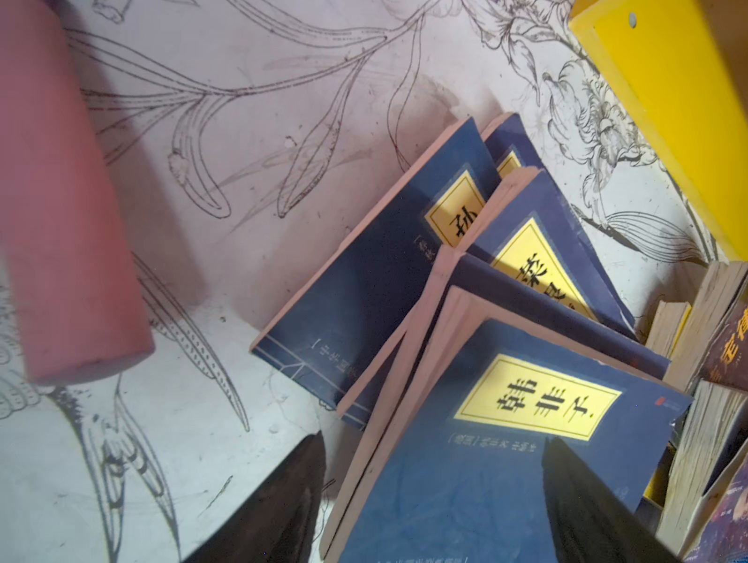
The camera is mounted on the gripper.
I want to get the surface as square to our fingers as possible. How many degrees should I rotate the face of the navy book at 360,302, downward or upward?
turn it down by 19 deg

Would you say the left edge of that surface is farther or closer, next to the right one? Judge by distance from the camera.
closer

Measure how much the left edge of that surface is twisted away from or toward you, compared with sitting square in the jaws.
toward by 31 deg

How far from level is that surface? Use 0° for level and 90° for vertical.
4 deg

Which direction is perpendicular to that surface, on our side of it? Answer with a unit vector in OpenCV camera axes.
[0.37, 0.13, -0.92]

